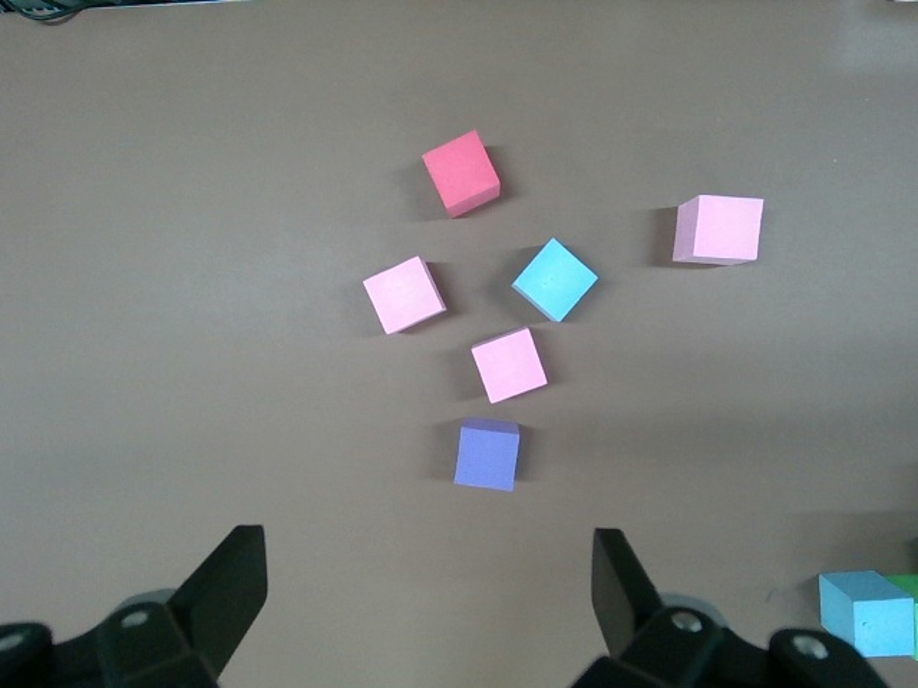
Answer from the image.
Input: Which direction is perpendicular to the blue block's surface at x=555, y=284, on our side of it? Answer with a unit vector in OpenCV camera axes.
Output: x=-0.07, y=0.06, z=-1.00
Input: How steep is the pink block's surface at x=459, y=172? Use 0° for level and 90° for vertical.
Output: 2 degrees
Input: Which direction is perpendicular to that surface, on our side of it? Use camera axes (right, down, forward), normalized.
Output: x=-0.08, y=0.08, z=-0.99
